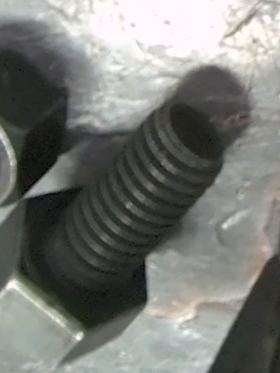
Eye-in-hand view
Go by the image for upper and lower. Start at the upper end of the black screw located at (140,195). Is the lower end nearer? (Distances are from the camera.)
Nope.
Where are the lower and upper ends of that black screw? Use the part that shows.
(62,287) and (206,116)
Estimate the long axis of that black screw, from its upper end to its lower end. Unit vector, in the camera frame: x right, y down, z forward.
(-0.57, 0.66, 0.49)
